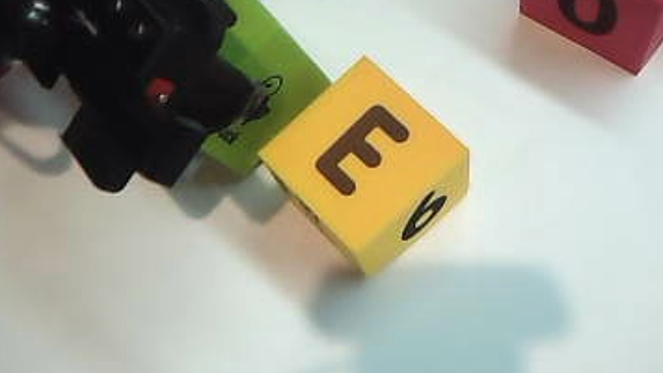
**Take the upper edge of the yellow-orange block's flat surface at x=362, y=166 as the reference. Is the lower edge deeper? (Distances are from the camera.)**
No.

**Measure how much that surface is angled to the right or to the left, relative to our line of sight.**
6 deg to the left.

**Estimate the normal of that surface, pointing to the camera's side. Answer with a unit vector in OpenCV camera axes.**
(-0.13, -0.32, -0.94)

